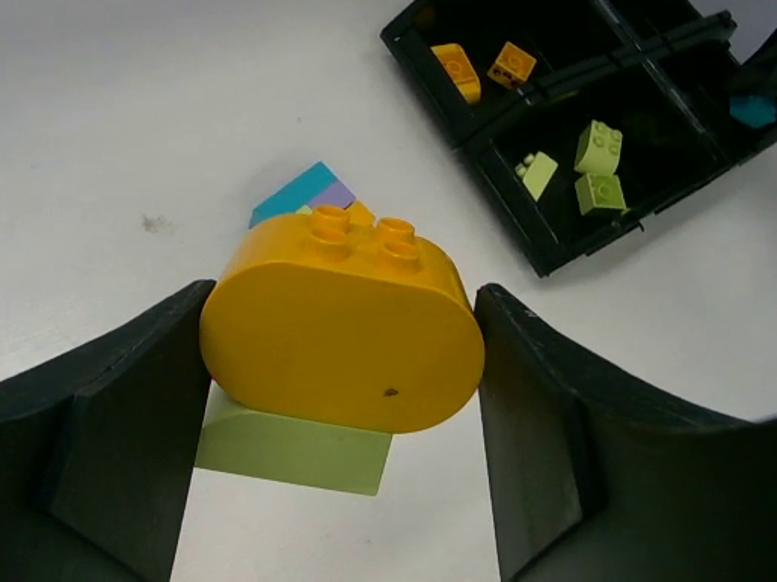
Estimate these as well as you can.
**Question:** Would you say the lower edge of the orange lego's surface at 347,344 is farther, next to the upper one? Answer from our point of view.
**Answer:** Yes

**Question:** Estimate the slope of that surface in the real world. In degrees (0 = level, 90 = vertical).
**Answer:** 50°

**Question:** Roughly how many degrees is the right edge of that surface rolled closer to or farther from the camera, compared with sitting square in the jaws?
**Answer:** Closer by 1°

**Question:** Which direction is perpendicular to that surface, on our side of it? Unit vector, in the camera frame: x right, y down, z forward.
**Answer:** x=0.02, y=0.47, z=-0.88

